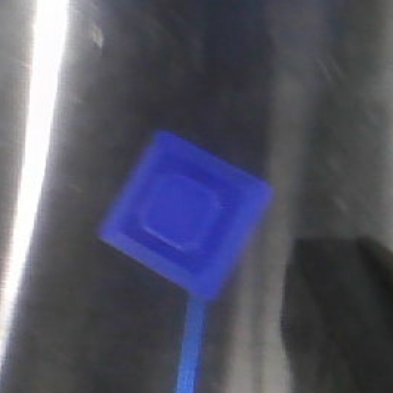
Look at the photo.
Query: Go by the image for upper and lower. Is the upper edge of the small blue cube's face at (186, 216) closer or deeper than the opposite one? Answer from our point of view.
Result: Deeper.
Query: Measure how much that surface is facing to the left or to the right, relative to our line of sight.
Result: 3° to the left.
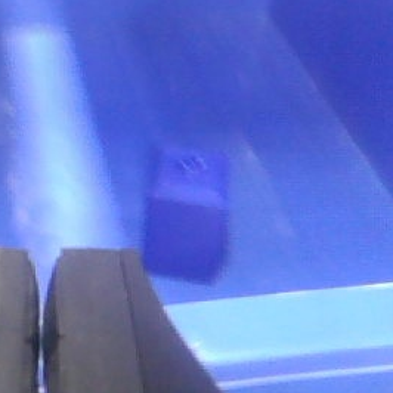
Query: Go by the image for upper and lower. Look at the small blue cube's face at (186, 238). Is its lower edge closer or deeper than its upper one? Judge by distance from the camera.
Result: Deeper.
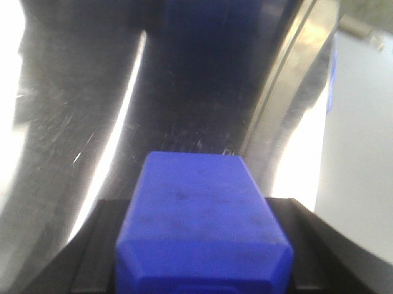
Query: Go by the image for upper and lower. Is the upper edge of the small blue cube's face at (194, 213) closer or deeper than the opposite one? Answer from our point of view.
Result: Deeper.
